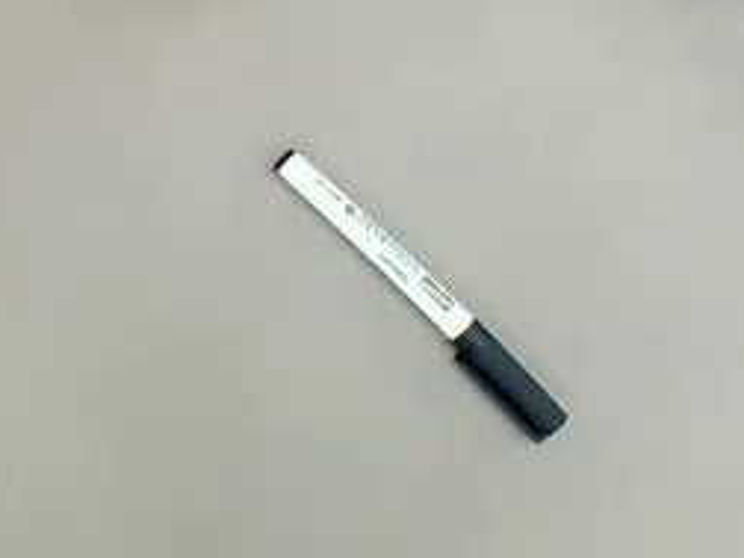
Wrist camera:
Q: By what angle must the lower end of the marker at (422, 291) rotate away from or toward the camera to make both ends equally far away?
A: turn it toward the camera by 5°
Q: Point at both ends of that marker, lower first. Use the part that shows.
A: (555, 433) and (284, 155)
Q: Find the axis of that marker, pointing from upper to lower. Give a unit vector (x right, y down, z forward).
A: x=0.70, y=0.71, z=0.04
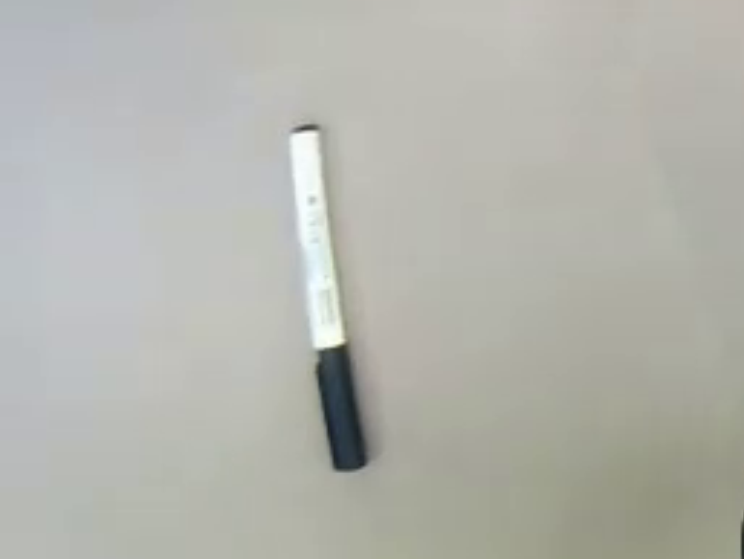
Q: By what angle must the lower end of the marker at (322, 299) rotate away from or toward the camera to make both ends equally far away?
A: turn it away from the camera by 1°
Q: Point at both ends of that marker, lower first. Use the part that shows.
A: (352, 471) and (303, 126)
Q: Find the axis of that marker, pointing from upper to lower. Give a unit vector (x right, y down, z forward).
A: x=0.17, y=0.99, z=-0.03
